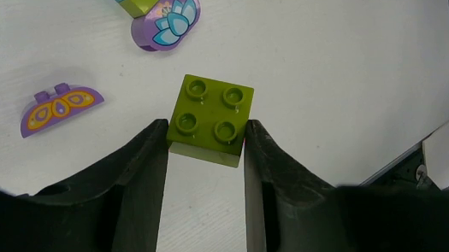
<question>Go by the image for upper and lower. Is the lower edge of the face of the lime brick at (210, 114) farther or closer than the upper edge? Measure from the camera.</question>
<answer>closer</answer>
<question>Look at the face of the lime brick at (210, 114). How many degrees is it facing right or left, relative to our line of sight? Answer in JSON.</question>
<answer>{"direction": "none", "degrees": 0}</answer>
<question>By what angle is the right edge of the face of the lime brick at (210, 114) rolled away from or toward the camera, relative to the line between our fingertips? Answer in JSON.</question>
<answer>{"direction": "away", "degrees": 1}</answer>
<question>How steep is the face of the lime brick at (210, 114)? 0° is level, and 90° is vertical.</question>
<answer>42°</answer>
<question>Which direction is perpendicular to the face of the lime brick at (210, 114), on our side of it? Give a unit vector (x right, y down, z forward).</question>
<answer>[0.04, -0.34, -0.94]</answer>
